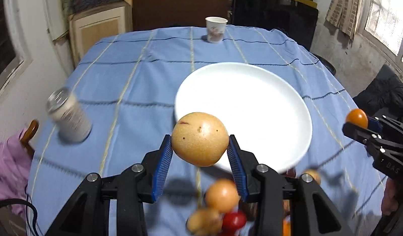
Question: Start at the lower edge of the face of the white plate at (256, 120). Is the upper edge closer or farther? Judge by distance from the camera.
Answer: Farther.

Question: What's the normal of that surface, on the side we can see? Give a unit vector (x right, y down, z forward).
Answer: (0.06, -0.60, -0.79)

